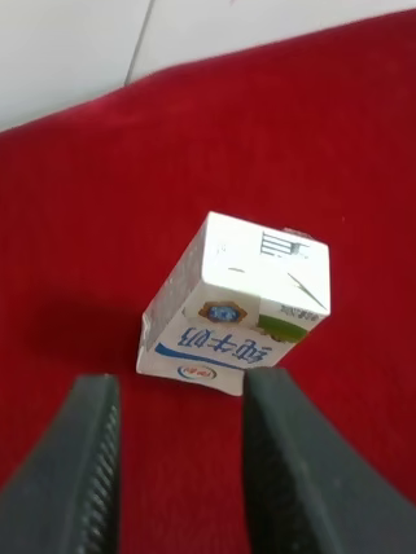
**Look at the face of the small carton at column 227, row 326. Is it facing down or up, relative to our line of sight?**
down

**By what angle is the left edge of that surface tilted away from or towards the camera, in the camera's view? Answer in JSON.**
{"direction": "away", "degrees": 3}

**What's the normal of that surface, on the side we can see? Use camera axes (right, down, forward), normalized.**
x=-0.04, y=0.84, z=-0.54

